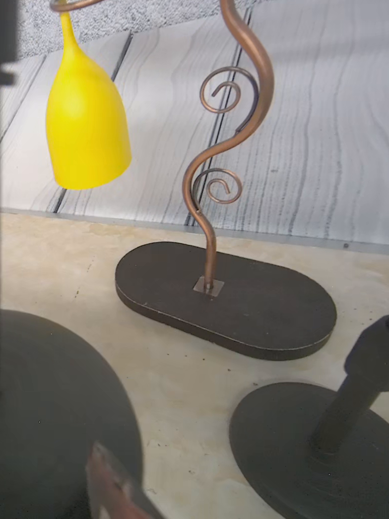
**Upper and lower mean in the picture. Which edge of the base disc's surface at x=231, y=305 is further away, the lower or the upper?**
upper

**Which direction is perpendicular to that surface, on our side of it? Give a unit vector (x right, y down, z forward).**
x=0.04, y=-0.74, z=-0.67

